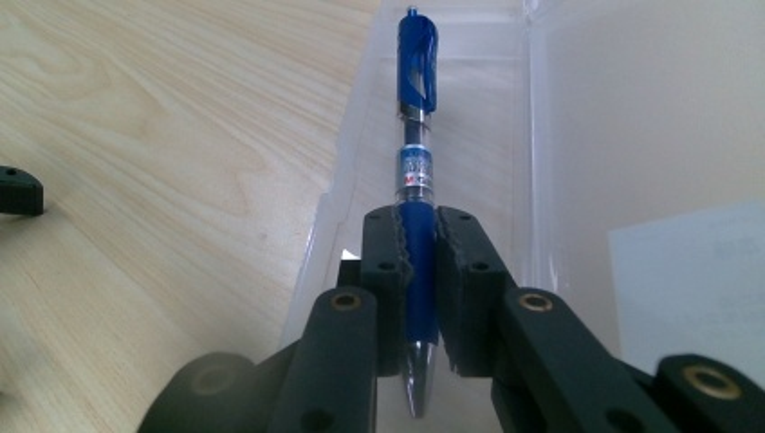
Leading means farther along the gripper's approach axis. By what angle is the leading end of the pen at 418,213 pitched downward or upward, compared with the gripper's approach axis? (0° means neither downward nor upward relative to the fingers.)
51° up.
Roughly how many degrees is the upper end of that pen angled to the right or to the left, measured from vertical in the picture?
1° left.
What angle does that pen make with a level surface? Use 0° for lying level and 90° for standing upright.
7°.
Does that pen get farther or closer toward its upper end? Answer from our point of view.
Farther.
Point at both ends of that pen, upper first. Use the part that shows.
412,7 and 423,417
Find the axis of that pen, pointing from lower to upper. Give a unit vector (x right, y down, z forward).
[0.01, -0.93, 0.38]
